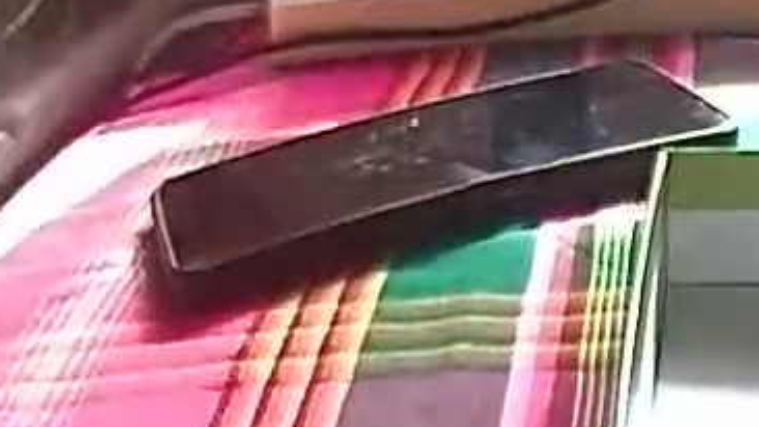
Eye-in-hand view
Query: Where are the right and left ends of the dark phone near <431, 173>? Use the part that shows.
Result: <724, 104> and <146, 268>
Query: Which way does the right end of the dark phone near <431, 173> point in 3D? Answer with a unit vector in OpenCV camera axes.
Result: x=0.94, y=-0.25, z=0.22
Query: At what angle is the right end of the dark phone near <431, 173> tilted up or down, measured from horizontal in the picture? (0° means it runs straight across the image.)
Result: Up by 16°
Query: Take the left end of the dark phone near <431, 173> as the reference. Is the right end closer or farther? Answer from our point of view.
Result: Farther
